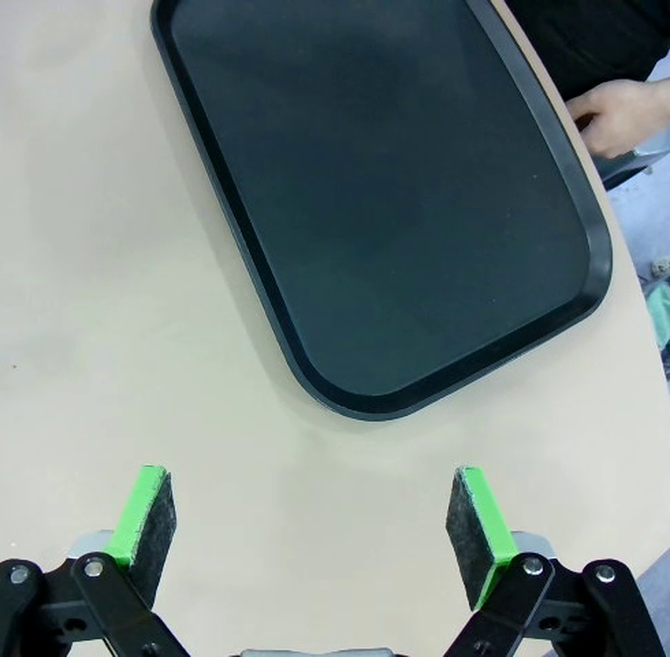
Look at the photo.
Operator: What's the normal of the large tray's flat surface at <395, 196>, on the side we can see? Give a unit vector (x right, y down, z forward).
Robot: [0.23, -0.07, -0.97]
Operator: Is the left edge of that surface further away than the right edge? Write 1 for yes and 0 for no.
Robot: 0
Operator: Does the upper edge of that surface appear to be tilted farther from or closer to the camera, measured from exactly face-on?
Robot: Farther from the camera.
